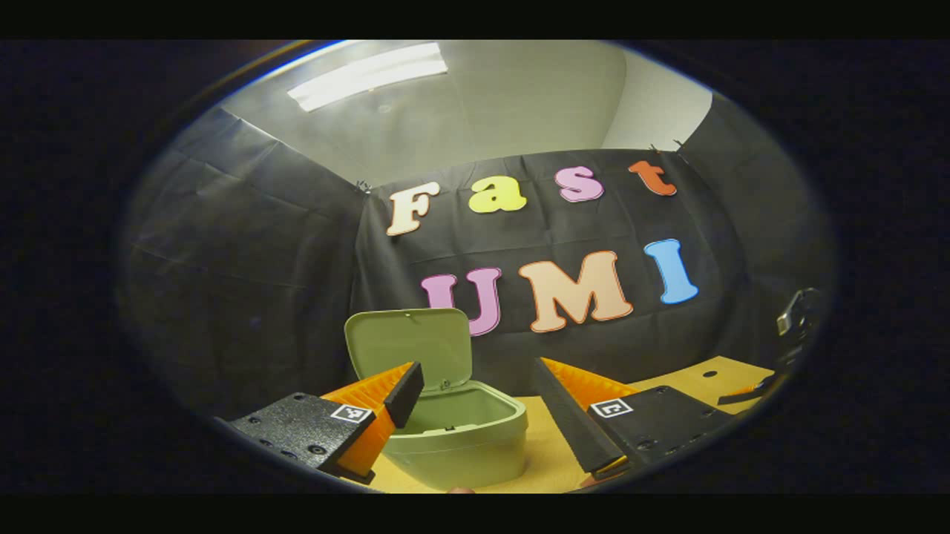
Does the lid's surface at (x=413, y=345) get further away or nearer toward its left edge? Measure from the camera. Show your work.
Normal (right, down, forward): [0.43, -0.12, -0.90]
Result: Nearer
